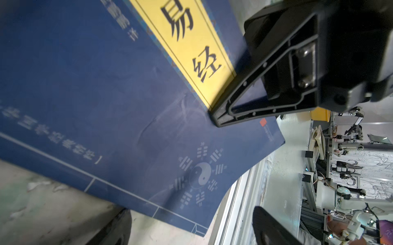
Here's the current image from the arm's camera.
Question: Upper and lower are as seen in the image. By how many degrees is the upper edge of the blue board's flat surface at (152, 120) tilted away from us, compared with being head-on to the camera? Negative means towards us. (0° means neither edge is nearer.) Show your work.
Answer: Normal (right, down, forward): (0.48, 0.25, -0.84)
Result: -14

